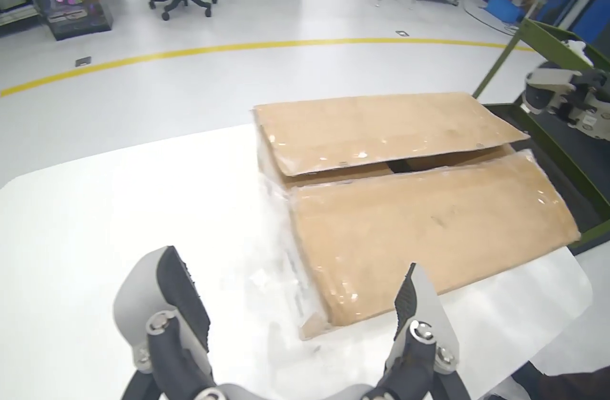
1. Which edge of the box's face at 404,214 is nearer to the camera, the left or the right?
Left.
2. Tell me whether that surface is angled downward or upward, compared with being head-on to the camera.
Up.
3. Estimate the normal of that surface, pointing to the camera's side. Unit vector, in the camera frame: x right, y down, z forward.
[0.13, -0.60, -0.79]
